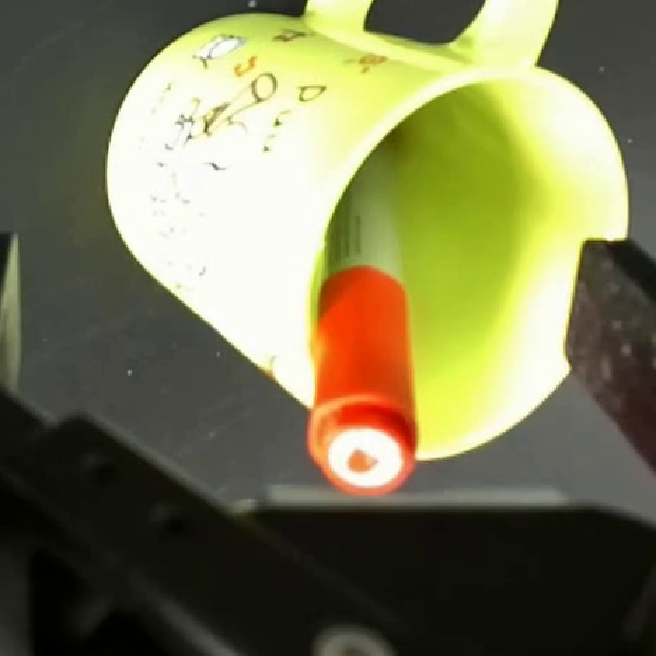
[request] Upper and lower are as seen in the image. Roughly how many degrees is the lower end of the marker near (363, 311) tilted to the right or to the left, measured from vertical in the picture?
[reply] 3 degrees left
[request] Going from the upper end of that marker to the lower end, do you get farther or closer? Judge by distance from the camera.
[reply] closer
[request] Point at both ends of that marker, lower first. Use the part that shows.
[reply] (353, 493) and (373, 137)
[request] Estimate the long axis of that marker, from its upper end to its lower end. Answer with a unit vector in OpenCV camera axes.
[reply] [-0.07, 0.57, -0.82]
